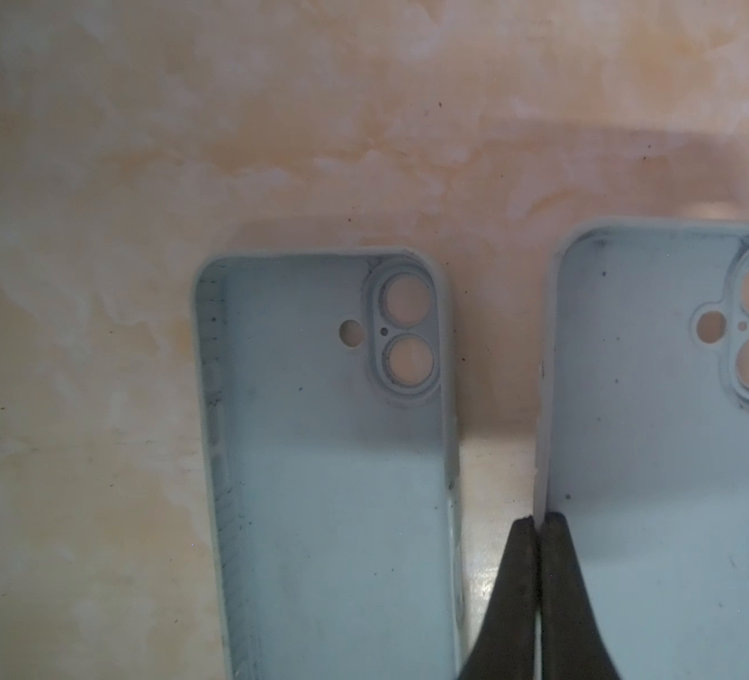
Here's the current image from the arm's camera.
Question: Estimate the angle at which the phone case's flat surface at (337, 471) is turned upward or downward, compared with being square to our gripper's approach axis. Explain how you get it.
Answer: Normal (right, down, forward): x=-0.38, y=0.12, z=-0.92
Fingers: x=0.33, y=-0.48, z=0.81
Result: 22° upward

